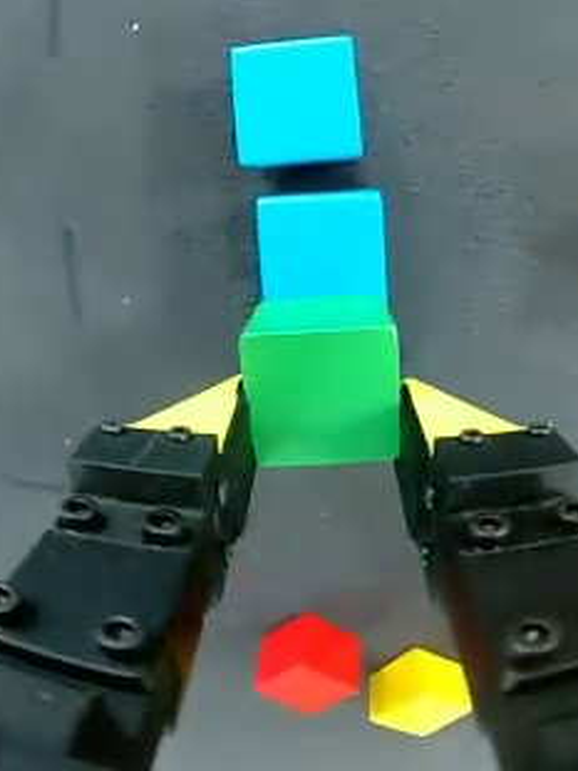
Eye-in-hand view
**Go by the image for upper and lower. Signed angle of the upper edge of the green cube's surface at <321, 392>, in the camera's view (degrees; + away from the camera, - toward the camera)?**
-23

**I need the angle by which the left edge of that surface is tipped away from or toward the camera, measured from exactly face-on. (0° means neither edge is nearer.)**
3° away

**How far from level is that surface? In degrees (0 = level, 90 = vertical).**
1°

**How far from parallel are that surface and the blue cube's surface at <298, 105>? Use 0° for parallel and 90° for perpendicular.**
1°

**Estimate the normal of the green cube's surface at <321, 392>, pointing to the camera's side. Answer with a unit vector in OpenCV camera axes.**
[-0.11, 0.37, -0.92]

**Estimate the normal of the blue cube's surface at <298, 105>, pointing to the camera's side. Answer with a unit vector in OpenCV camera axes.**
[-0.13, 0.38, -0.92]

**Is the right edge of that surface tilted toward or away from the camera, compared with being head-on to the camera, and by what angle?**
6° toward

